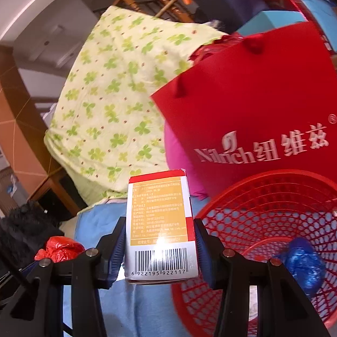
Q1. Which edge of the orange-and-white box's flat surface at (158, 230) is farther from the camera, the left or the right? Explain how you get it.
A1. Normal (right, down, forward): x=-0.13, y=-0.61, z=-0.78
Result: Left.

